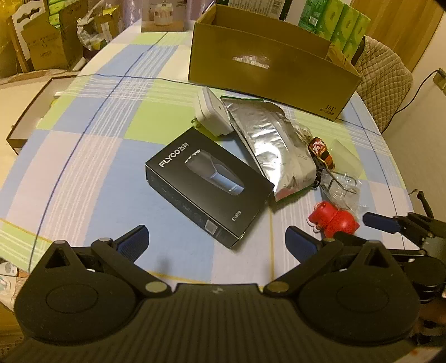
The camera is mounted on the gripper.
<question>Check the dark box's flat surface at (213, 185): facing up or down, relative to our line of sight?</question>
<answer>Up.</answer>
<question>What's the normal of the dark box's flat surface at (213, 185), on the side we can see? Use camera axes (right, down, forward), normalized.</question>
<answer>(0.19, -0.50, -0.84)</answer>
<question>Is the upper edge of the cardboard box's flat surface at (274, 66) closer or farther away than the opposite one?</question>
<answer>Closer.</answer>
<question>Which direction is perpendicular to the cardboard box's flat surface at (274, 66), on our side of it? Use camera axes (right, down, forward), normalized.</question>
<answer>(-0.11, 0.85, -0.51)</answer>
